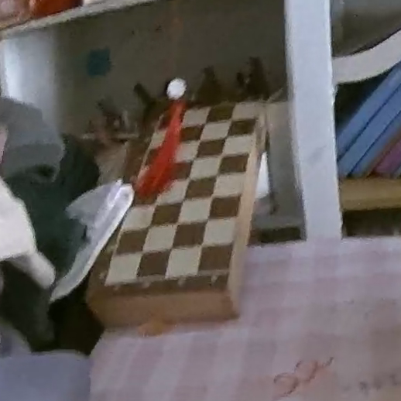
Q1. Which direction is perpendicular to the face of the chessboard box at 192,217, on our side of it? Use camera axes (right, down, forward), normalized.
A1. [-0.26, -0.70, -0.66]

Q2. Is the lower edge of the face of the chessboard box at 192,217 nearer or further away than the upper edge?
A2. nearer

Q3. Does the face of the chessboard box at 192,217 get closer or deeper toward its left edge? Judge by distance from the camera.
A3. deeper

